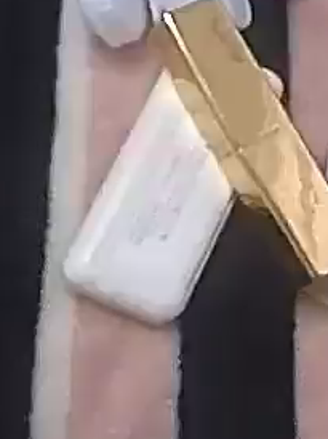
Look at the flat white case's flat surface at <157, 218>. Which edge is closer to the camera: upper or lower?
the lower edge

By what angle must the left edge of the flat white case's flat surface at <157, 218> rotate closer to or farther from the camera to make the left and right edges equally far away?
turn it 5° farther from the camera

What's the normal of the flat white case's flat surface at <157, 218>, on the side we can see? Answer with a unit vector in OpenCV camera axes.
x=0.09, y=-0.15, z=-0.98

